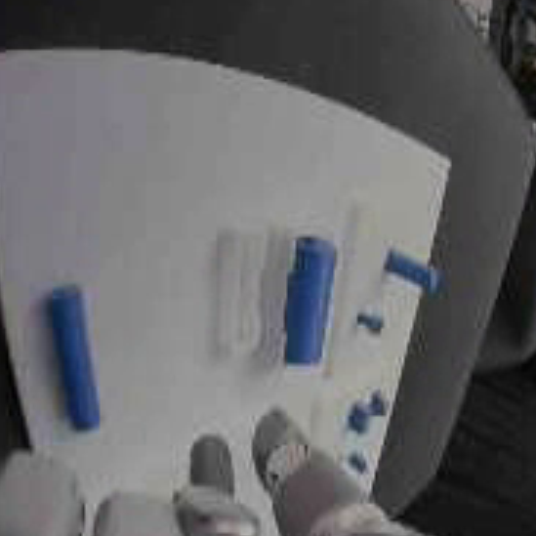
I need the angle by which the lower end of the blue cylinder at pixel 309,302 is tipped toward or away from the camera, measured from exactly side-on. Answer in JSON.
{"direction": "away", "degrees": 15}
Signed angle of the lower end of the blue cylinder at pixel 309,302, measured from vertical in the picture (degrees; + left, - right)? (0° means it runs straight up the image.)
6
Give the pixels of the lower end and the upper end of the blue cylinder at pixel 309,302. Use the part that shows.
301,366 and 316,237
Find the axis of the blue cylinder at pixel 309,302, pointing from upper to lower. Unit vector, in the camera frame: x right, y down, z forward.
x=-0.08, y=0.97, z=0.21
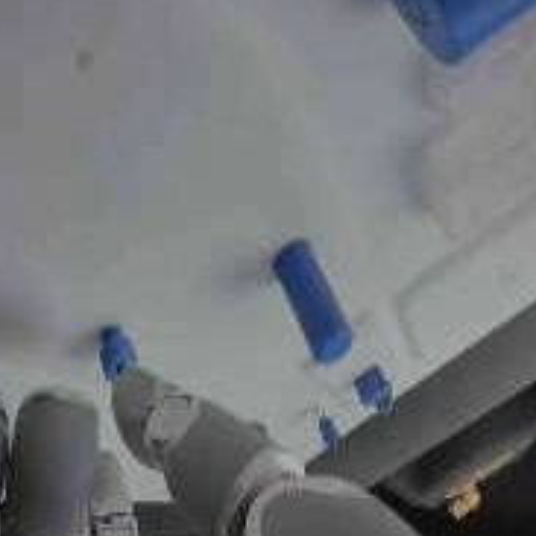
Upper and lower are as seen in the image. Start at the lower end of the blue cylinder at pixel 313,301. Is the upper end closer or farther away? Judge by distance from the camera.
farther away
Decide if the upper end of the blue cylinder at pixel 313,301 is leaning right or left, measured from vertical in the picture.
left
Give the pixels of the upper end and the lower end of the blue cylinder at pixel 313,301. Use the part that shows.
285,246 and 339,358
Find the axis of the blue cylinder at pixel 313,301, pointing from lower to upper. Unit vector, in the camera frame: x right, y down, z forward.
x=-0.40, y=-0.69, z=0.60
